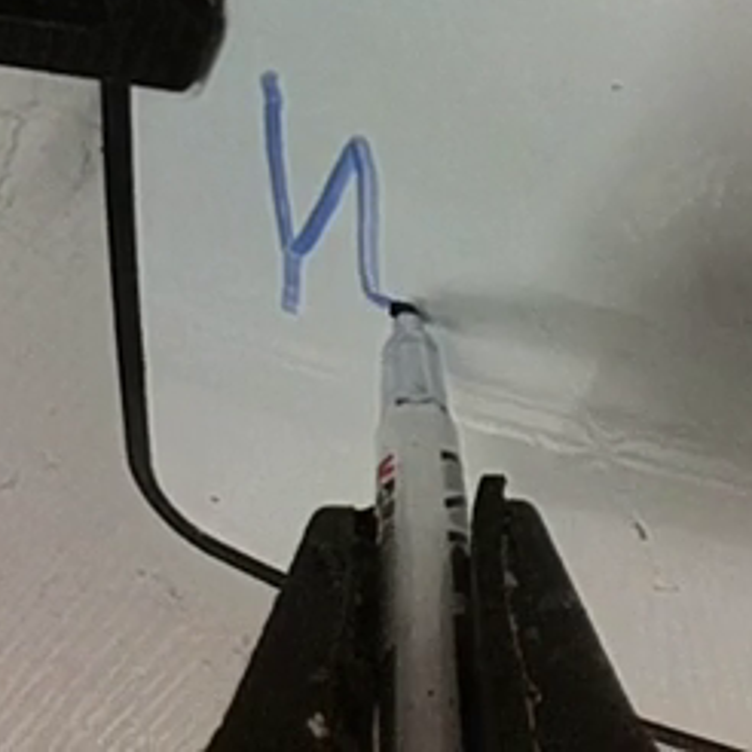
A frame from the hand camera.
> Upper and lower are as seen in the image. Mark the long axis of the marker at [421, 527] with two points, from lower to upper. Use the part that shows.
[428, 751] and [414, 303]
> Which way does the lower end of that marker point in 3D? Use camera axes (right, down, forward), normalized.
[-0.02, 0.46, -0.89]
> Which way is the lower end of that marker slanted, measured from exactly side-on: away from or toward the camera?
toward
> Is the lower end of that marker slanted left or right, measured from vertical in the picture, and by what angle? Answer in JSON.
{"direction": "right", "degrees": 2}
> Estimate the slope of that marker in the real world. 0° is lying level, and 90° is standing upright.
44°
